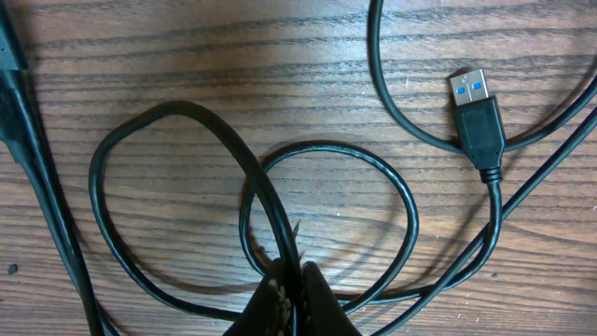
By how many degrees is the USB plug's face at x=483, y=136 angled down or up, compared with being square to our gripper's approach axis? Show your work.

Normal (right, down, forward): [-0.18, 0.33, -0.93]
Fingers: [0.01, -0.44, 0.90]
Result: Up by 6°

